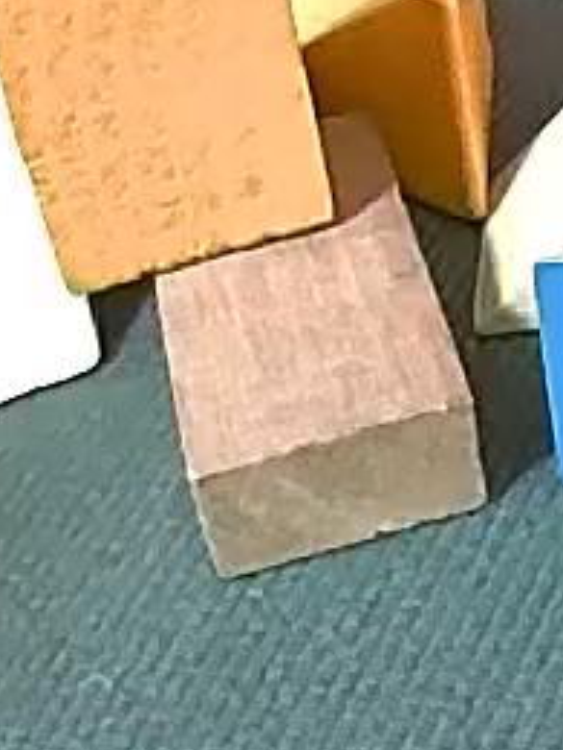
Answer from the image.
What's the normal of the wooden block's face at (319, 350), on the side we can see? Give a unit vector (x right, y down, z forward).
[-0.24, -0.75, -0.62]
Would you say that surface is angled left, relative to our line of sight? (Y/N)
Y
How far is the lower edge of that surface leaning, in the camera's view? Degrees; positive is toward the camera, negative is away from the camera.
51
